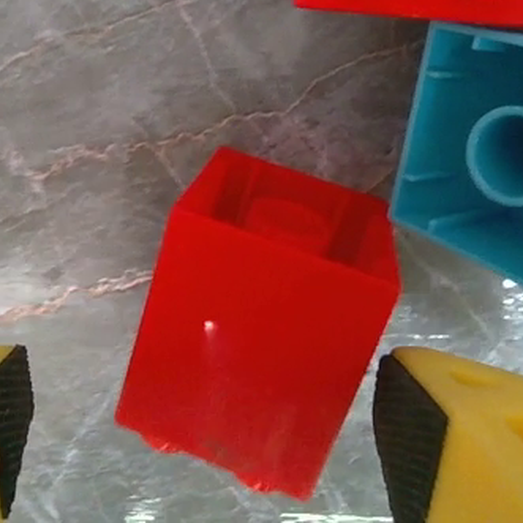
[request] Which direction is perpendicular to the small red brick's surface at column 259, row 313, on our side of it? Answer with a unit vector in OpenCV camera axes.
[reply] (-0.20, 0.40, -0.90)
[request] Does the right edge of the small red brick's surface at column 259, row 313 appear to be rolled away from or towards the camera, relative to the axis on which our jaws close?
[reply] Towards.
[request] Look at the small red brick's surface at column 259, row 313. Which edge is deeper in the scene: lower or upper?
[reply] Lower.
